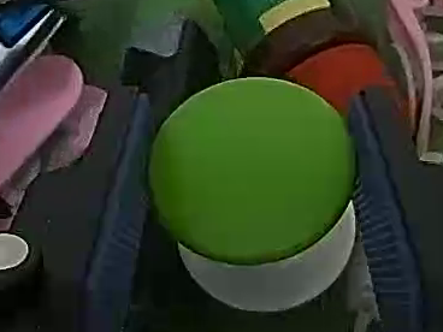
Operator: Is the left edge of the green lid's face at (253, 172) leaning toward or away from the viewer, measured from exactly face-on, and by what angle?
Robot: 6 degrees away
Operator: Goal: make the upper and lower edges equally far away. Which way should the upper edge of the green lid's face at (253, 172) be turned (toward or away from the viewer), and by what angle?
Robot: turn it 22 degrees toward the viewer
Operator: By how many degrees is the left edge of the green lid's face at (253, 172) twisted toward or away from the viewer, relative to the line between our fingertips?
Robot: 7 degrees away
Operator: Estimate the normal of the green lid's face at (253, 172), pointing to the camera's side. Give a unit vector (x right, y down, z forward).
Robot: [-0.14, -0.37, -0.92]
